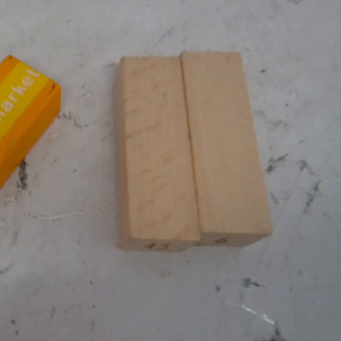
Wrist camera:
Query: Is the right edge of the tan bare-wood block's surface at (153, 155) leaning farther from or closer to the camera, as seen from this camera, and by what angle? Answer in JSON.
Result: {"direction": "farther", "degrees": 19}
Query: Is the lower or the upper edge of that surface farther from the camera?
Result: Upper
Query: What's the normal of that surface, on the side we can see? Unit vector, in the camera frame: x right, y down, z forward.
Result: [0.33, -0.48, -0.81]
